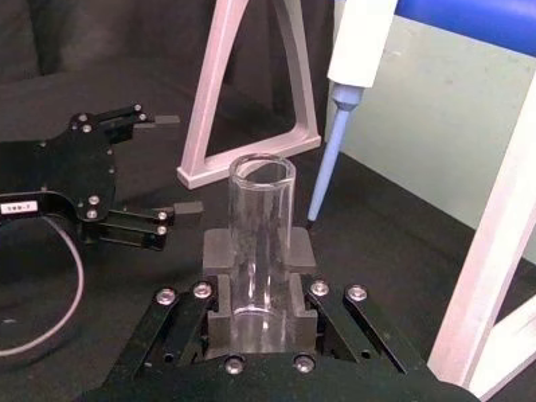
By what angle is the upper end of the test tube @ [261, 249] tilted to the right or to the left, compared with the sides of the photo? 3° right.
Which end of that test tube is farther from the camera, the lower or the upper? Lower.
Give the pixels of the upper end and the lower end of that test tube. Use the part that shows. [266, 154] and [256, 354]
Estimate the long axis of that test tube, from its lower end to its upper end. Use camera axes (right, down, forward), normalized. x=0.06, y=-0.92, z=-0.38
